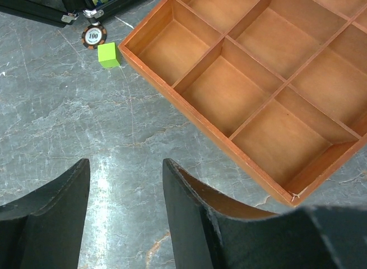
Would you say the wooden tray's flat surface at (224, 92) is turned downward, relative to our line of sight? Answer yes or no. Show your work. Normal (right, down, forward): x=-0.03, y=-0.14, z=-0.99
Result: no
